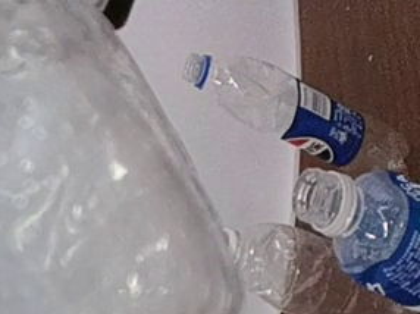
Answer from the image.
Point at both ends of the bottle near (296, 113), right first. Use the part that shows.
(401, 175) and (185, 64)

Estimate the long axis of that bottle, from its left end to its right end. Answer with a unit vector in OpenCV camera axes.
[0.91, 0.35, 0.24]

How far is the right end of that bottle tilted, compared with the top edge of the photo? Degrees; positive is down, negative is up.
27

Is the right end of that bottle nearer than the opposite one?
no

